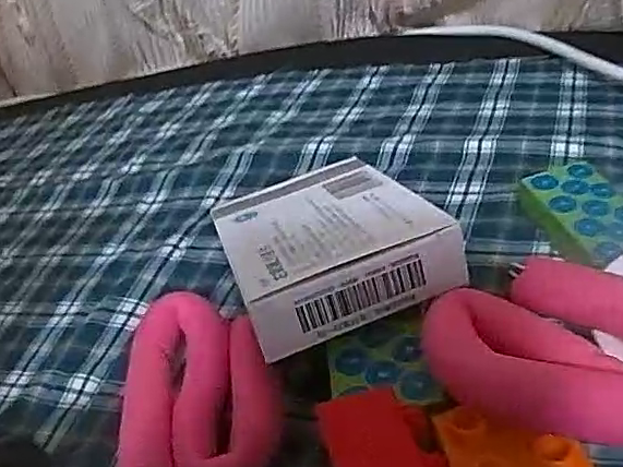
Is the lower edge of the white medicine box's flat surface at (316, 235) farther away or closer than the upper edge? Closer.
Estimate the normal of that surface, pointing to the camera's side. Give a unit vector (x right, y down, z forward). (-0.28, -0.90, -0.34)
